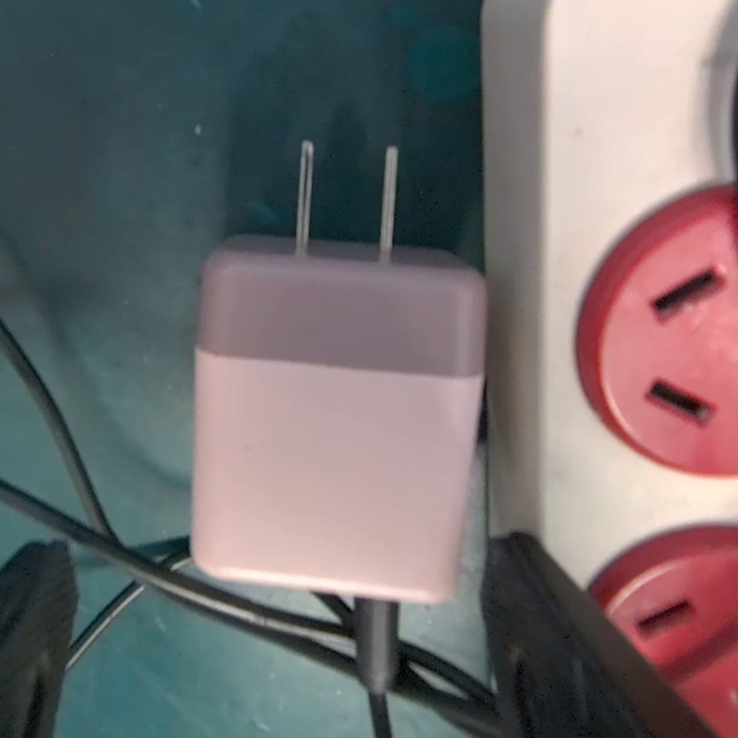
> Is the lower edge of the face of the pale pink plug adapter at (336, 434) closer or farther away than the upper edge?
farther away
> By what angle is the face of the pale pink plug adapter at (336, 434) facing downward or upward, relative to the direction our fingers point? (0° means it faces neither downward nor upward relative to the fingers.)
up by 20°
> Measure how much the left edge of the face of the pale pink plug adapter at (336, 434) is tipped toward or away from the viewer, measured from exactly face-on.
toward by 2°
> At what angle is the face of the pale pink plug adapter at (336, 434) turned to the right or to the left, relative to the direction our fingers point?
left by 4°
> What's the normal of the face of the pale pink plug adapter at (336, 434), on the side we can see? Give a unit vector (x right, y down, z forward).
x=0.09, y=0.32, z=-0.94
